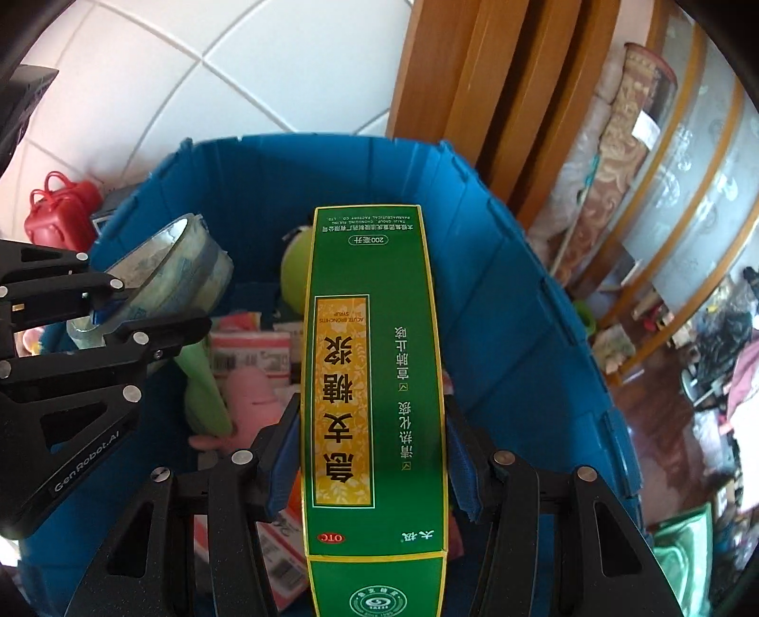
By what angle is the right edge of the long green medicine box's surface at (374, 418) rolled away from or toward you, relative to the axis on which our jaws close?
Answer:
0°
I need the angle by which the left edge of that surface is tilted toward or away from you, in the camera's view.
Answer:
0°
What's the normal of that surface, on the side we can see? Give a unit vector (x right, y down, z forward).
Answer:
x=0.02, y=-0.41, z=-0.91
